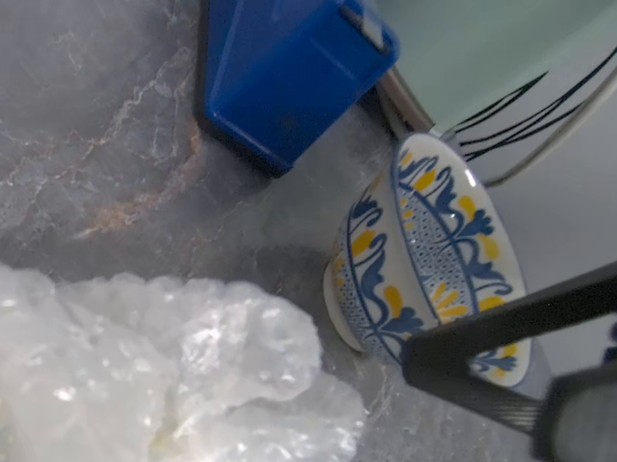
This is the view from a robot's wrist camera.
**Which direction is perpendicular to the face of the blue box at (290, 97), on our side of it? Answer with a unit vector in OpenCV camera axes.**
x=0.08, y=0.72, z=-0.69

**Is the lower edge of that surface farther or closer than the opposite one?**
Farther.

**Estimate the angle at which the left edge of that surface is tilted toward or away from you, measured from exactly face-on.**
Toward by 6 deg.

